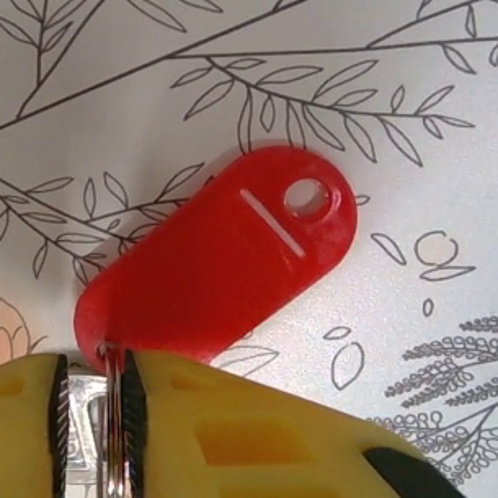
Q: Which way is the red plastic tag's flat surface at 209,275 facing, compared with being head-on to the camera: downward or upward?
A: Down
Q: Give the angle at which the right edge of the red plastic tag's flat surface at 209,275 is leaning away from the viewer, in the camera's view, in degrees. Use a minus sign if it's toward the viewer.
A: 1
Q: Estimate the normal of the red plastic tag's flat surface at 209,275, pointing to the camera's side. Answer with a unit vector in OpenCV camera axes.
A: x=0.08, y=0.44, z=-0.90
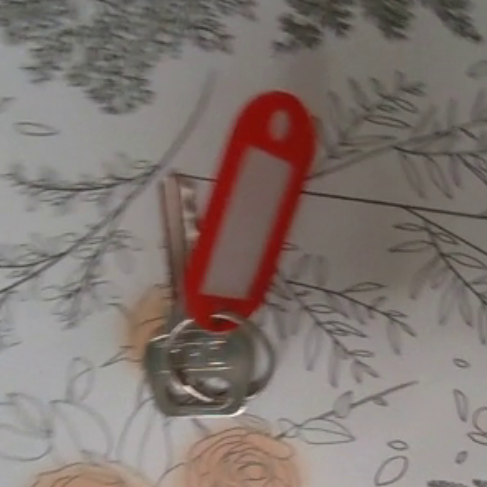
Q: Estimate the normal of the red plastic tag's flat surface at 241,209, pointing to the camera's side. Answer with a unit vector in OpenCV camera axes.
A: x=0.65, y=0.28, z=-0.71
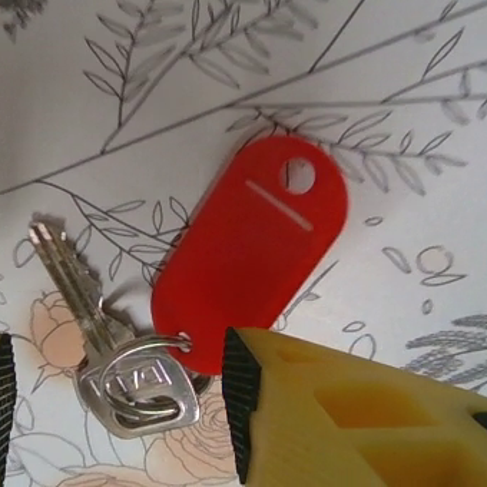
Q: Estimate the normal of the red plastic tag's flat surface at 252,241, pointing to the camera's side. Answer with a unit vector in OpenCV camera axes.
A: x=-0.02, y=0.34, z=-0.94
